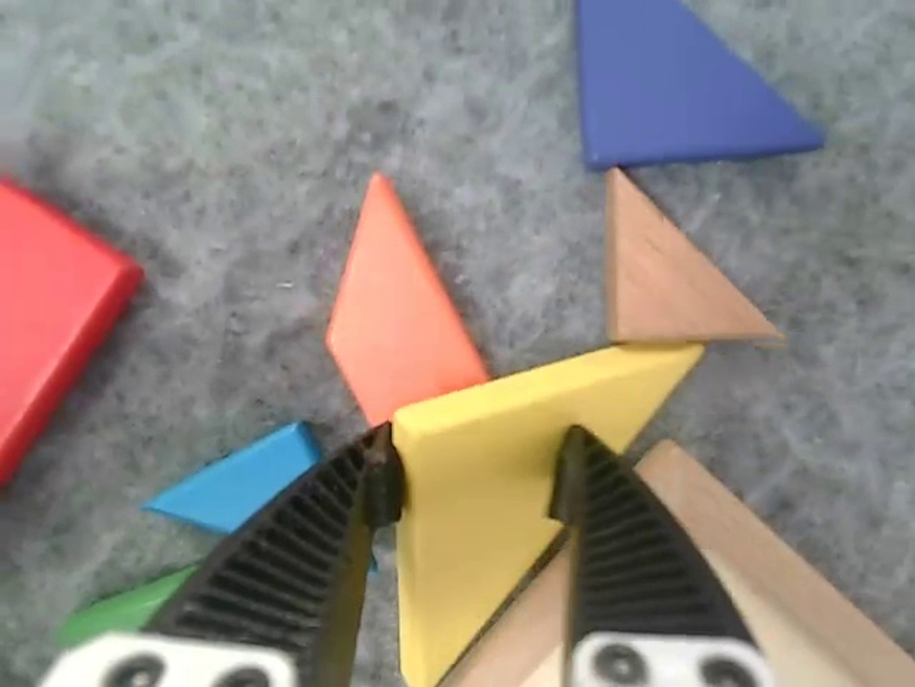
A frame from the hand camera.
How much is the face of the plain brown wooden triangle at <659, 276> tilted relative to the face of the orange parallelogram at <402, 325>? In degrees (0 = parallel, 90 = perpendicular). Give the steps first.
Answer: Normal (right, down, forward): (0.00, 0.11, -0.99)
Other normal: (0.00, 0.13, -0.99)
Result: 1 deg
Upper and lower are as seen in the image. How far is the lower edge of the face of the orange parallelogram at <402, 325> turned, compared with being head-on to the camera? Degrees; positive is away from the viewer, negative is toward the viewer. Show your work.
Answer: Normal (right, down, forward): (0.00, 0.13, -0.99)
Result: 6
